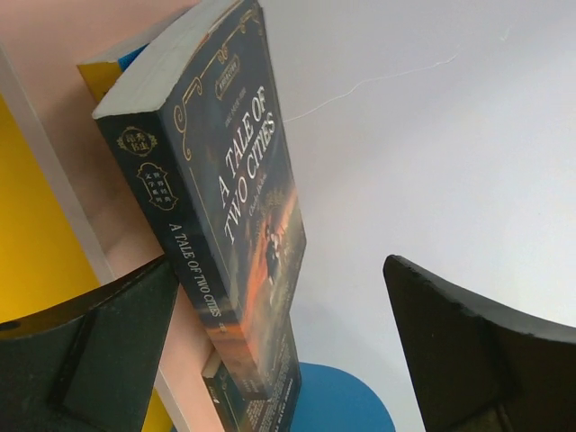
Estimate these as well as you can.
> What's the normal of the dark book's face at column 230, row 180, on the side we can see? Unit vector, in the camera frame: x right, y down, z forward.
[0.97, 0.04, -0.24]
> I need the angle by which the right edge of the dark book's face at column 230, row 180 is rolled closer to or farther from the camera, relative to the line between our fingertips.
76 degrees farther
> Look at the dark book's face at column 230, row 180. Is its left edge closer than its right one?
Yes
